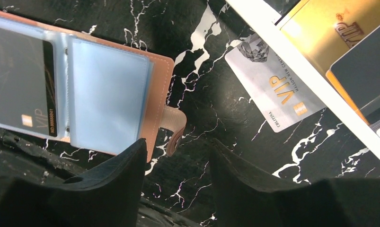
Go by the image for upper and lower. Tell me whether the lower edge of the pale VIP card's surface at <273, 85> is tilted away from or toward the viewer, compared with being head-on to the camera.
away from the viewer
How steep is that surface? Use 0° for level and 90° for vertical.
0 degrees
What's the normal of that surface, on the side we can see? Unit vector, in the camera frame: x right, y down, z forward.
x=-0.02, y=0.47, z=-0.88
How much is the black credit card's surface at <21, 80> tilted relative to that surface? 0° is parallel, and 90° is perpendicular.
0 degrees
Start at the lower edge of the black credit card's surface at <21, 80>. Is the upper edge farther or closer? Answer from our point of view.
closer
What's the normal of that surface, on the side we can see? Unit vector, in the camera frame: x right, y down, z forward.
x=-0.02, y=0.48, z=-0.88
